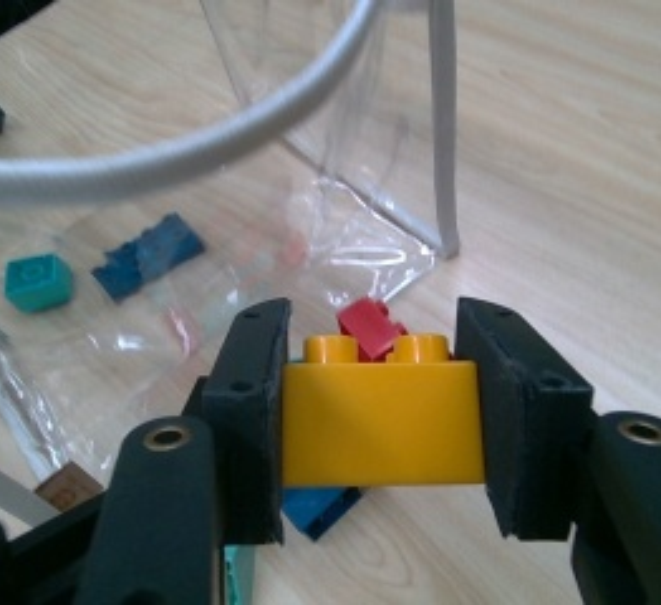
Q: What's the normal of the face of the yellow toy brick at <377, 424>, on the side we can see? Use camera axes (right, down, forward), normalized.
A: (-0.01, -0.21, -0.98)
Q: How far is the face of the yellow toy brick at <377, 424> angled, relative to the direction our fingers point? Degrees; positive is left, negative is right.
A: 2
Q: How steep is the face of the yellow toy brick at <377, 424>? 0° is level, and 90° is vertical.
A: 21 degrees
